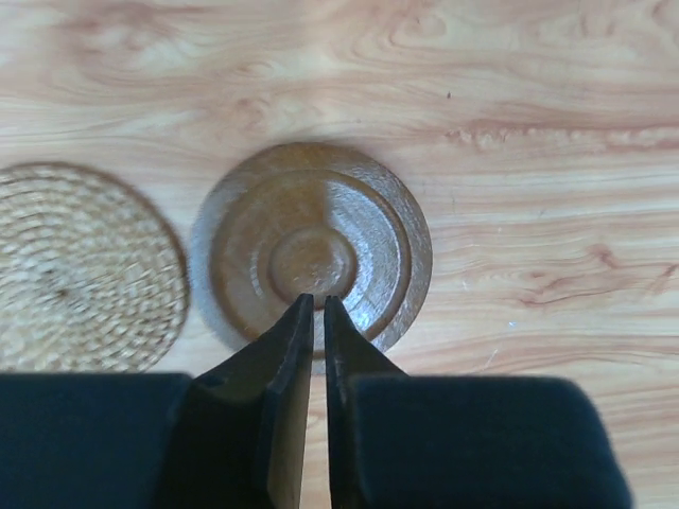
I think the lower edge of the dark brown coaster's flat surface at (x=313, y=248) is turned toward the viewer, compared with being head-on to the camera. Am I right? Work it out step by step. Normal (right, down, forward): x=0.08, y=0.23, z=-0.97
Result: no
